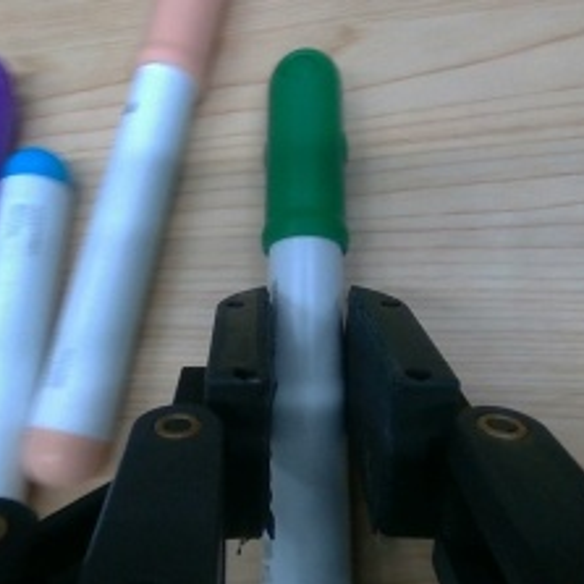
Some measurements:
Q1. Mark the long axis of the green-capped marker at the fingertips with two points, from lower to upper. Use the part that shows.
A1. (x=305, y=253) and (x=304, y=48)

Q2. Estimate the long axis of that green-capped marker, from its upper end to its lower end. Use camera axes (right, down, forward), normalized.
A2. [0.00, 0.94, -0.33]

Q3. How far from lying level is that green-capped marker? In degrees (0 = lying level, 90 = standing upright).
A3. 1°

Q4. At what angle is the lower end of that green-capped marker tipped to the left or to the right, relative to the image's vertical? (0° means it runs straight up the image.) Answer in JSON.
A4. {"direction": "none", "degrees": 0}

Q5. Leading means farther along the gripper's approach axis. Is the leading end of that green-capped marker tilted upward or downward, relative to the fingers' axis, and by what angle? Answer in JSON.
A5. {"direction": "up", "degrees": 55}

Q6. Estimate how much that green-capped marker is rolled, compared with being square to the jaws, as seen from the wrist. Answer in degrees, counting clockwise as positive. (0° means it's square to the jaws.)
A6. 2

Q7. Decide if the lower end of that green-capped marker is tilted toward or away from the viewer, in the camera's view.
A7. Toward

